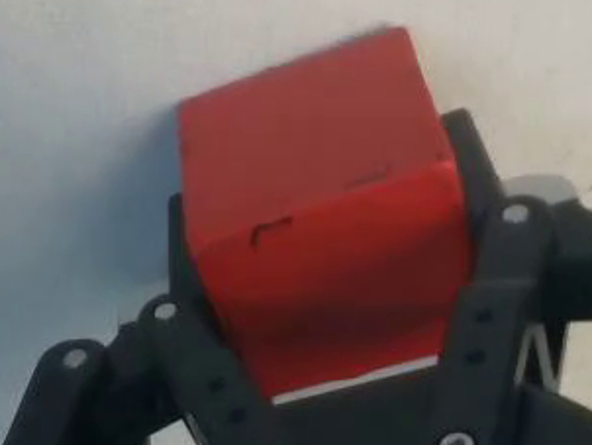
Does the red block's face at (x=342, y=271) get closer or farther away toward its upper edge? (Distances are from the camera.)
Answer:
Closer
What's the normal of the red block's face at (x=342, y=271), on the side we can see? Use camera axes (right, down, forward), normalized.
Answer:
(0.15, 0.55, -0.82)
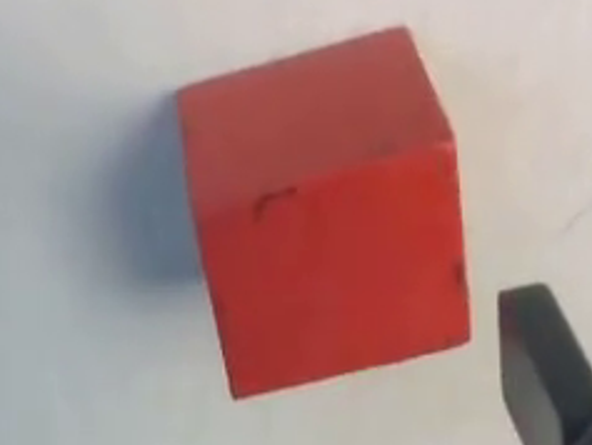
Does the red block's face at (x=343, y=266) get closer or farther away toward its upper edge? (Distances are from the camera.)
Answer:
Closer
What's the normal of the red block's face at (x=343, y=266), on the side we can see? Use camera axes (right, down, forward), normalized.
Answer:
(0.12, 0.51, -0.85)
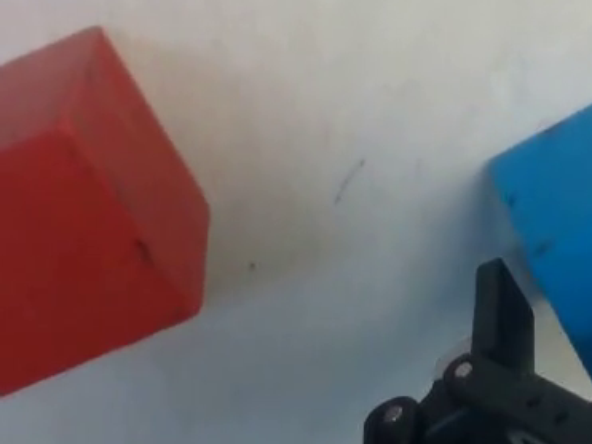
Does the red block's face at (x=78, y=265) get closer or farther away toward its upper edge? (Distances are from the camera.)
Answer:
Closer
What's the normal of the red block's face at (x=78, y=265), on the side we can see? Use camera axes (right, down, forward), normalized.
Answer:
(0.03, 0.50, -0.87)
